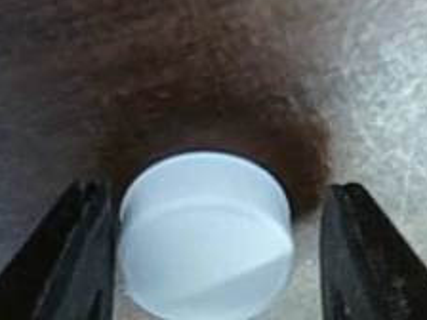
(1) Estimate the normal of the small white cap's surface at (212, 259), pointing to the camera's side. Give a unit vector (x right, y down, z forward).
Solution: x=0.01, y=0.44, z=-0.90
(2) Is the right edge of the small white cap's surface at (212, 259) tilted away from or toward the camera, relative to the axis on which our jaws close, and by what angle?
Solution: 1 deg away
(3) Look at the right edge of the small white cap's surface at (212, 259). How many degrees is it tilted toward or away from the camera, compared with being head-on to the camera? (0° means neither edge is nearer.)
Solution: 0 deg
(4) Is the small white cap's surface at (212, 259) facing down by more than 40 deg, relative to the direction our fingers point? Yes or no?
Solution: no
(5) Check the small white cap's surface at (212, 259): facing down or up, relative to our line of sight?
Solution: down
